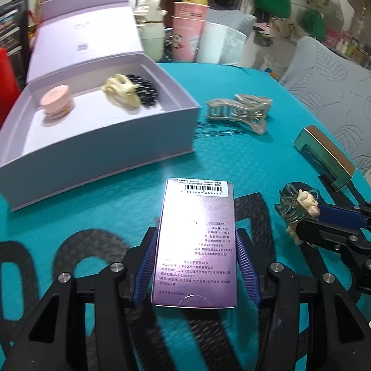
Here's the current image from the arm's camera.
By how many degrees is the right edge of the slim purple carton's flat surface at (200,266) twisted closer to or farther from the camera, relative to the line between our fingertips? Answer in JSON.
{"direction": "farther", "degrees": 7}

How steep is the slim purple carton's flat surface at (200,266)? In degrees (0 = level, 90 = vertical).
4°

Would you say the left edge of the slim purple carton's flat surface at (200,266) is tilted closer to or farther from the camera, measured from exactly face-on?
closer

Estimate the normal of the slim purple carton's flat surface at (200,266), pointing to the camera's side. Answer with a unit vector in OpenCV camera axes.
x=0.09, y=-0.51, z=-0.85

